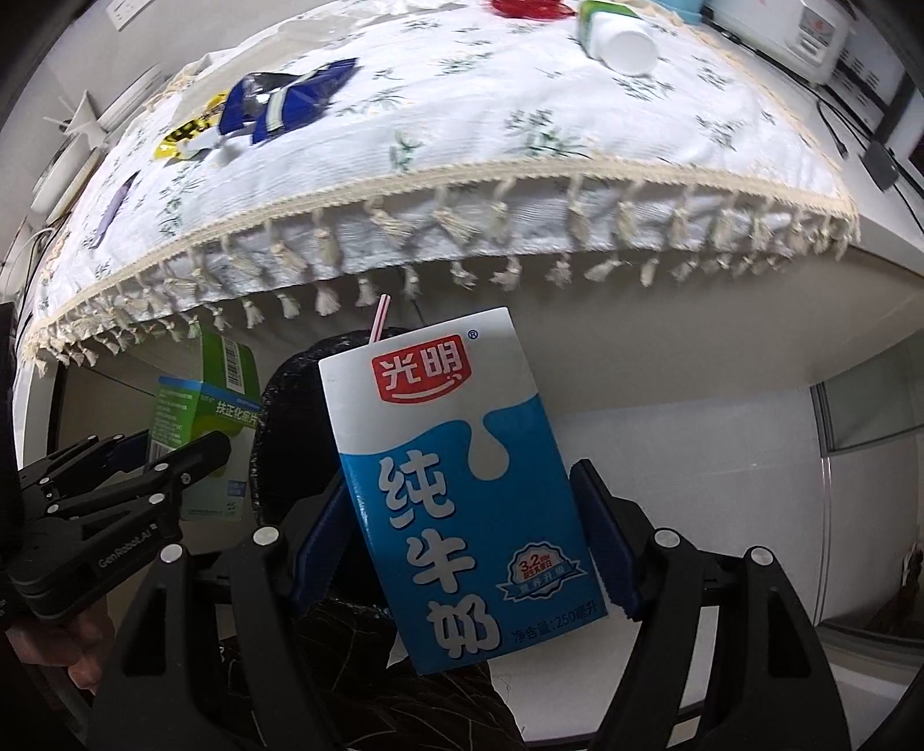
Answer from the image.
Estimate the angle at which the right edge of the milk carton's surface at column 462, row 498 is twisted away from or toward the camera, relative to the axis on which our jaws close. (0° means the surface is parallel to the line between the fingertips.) 3° away
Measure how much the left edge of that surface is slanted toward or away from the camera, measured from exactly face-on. 2° toward
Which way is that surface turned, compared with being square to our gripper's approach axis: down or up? up
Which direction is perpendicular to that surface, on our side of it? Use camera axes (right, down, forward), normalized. x=0.03, y=-0.31, z=-0.95
